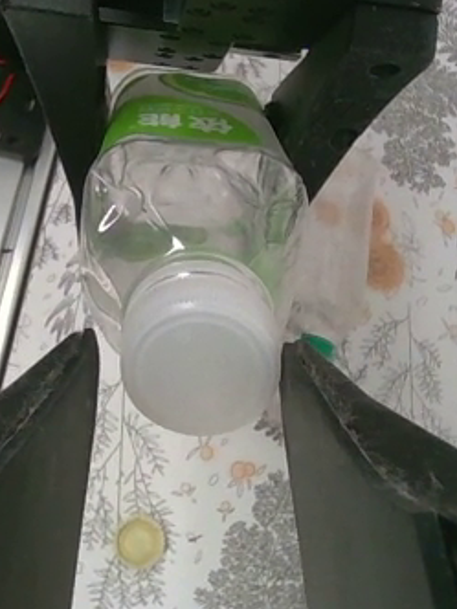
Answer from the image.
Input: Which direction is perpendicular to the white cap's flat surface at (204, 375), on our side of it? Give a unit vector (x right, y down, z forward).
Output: [0.09, 0.49, -0.87]
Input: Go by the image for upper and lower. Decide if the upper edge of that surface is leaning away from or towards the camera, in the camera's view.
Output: towards the camera
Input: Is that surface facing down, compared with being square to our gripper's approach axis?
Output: no
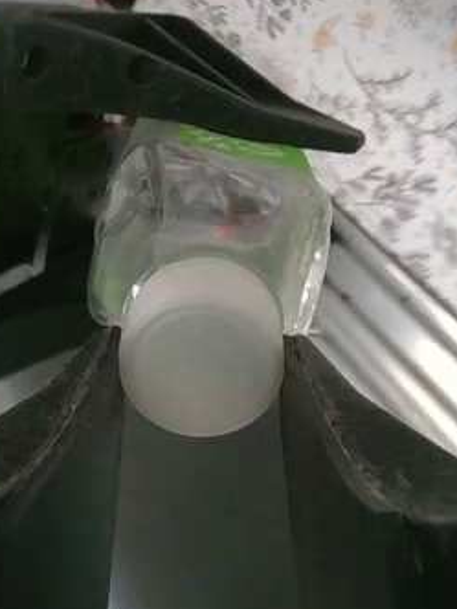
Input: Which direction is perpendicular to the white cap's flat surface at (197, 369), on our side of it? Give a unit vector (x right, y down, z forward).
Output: [0.02, 0.37, -0.93]
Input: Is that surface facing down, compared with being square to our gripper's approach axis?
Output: no
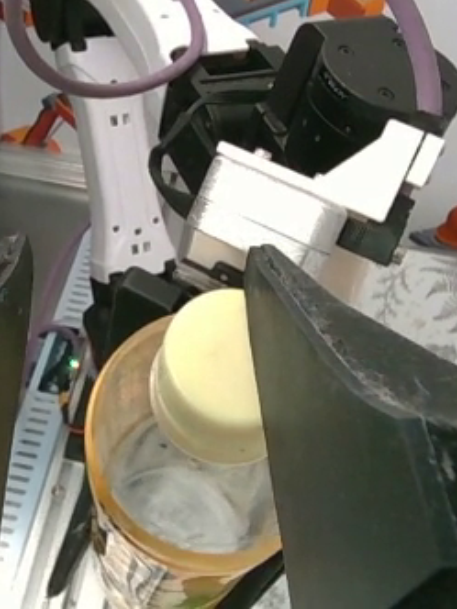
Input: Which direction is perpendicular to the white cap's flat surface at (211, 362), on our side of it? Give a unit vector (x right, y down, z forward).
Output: [0.15, -0.47, -0.87]
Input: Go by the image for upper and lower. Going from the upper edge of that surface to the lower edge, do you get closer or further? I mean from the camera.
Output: closer
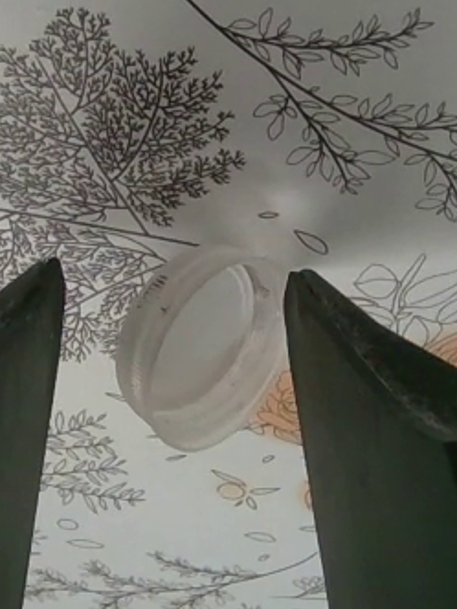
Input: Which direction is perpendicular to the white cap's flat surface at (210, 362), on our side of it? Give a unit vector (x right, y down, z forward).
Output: [0.33, 0.50, -0.80]
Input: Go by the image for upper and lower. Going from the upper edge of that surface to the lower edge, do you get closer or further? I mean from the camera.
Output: further
